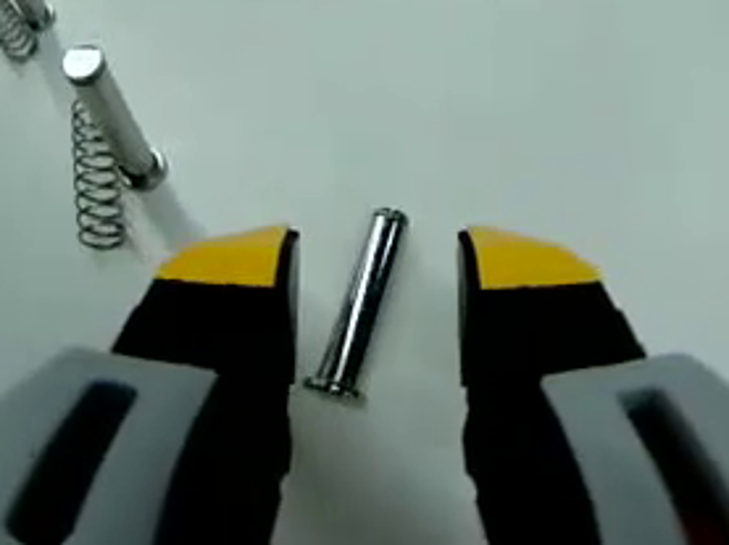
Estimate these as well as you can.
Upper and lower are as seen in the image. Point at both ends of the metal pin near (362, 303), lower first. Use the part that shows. (331, 395) and (392, 209)
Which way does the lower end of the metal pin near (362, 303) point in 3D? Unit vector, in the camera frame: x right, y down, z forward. x=-0.28, y=0.89, z=-0.35
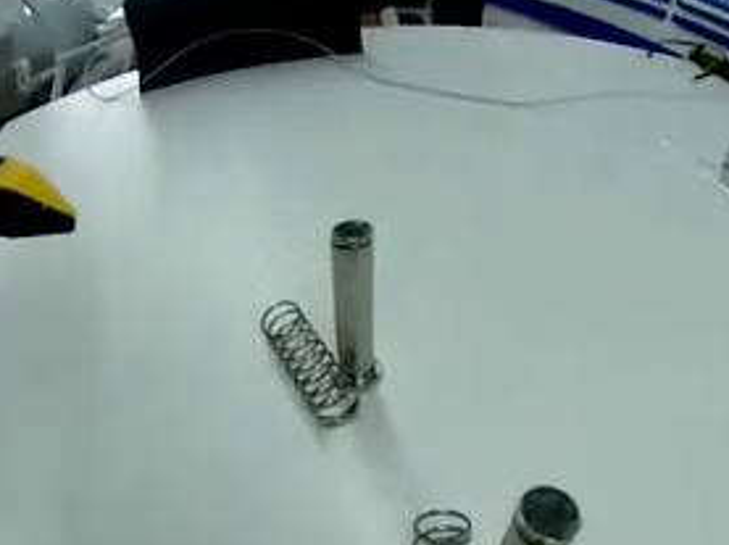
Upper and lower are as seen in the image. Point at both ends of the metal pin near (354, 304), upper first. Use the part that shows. (350, 220) and (359, 388)
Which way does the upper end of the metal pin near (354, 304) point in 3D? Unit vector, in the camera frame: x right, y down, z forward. x=-0.03, y=-0.80, z=-0.60
